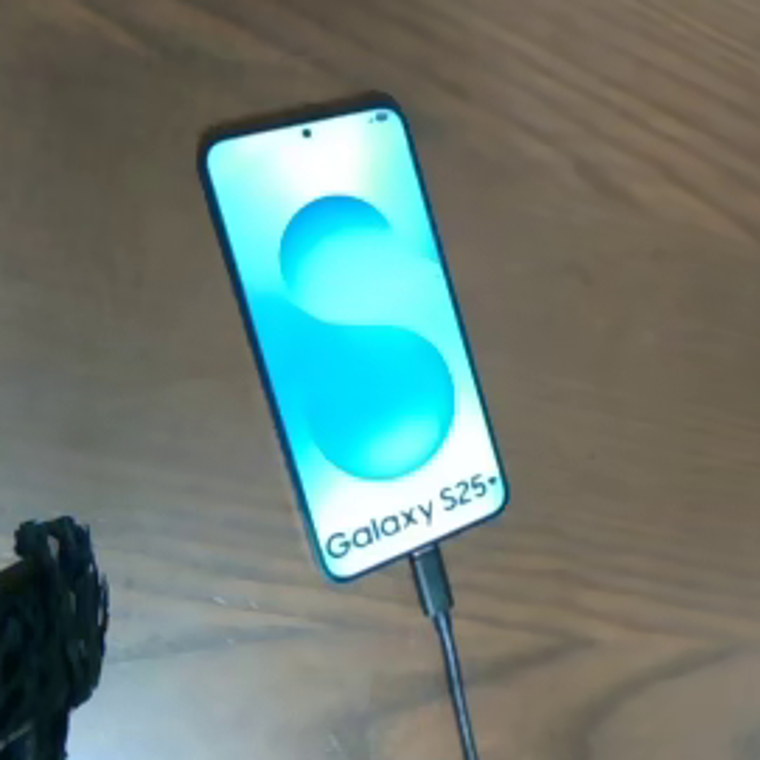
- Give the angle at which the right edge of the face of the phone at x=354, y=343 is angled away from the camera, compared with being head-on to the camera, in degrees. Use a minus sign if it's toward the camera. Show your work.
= Normal (right, down, forward): (0.31, 0.04, -0.95)
Result: 16
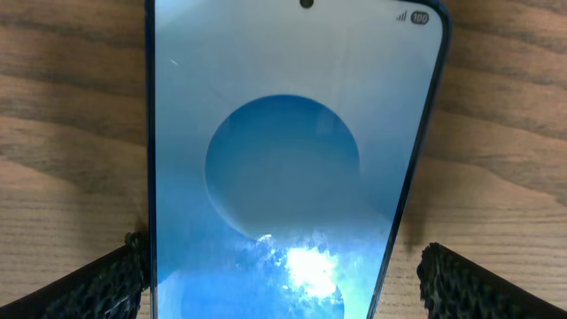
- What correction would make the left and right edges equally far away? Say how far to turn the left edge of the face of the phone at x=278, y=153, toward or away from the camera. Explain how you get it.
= Normal (right, down, forward): (0.06, 0.29, -0.95)
Result: turn it 2° away from the camera
